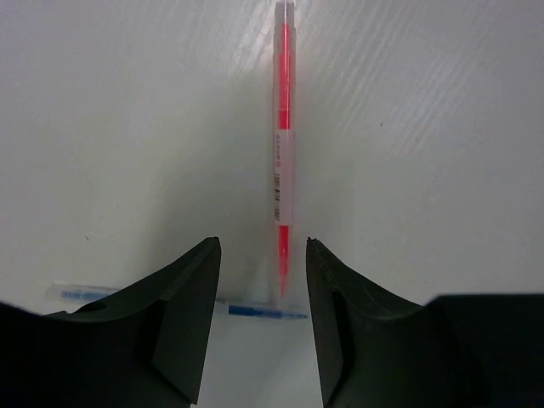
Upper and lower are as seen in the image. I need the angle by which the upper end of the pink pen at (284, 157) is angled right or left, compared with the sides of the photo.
0 degrees

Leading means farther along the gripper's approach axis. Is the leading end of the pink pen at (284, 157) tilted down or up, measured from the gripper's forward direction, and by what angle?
58 degrees up

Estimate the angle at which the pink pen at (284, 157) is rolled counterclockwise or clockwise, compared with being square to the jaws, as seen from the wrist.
0 degrees

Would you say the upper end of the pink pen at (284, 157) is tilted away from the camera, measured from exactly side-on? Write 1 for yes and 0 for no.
0

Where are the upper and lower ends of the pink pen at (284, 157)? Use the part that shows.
(284, 1) and (283, 297)

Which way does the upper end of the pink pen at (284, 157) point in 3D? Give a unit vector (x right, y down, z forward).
x=-0.01, y=-0.95, z=-0.30

